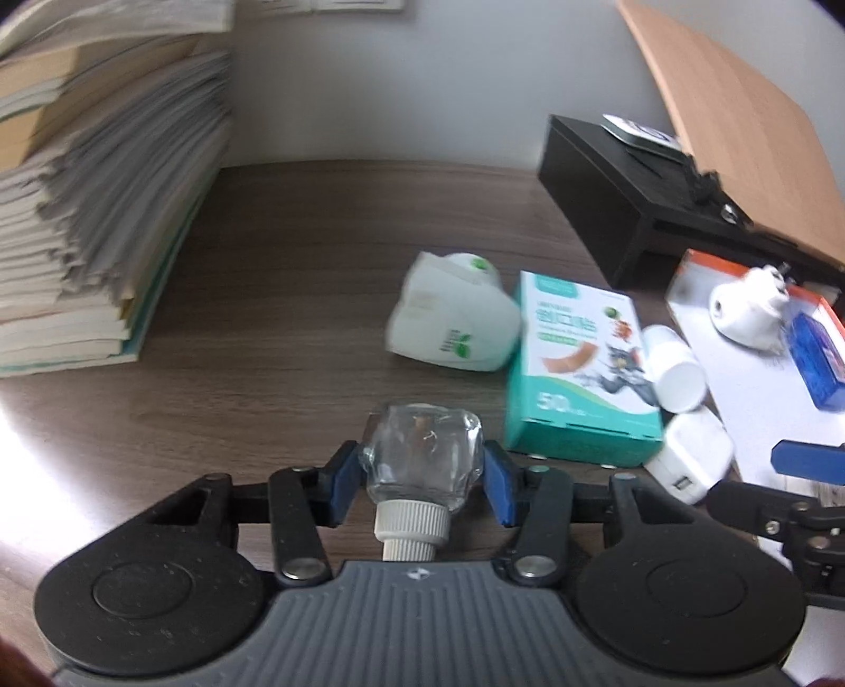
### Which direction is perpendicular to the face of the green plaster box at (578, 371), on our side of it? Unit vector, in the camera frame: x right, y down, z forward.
[0.08, -0.66, -0.75]

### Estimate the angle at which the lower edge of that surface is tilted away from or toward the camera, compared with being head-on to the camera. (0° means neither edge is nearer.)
41° toward the camera

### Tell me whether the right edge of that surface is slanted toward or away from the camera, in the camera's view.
away from the camera

